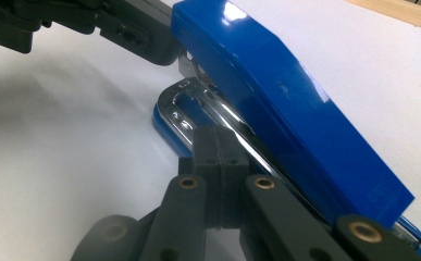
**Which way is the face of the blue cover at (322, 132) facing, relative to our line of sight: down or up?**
Up

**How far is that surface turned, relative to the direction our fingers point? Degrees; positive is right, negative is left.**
7

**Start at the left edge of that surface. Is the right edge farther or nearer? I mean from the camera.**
Farther

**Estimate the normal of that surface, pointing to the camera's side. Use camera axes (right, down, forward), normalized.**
x=0.19, y=-0.35, z=-0.92

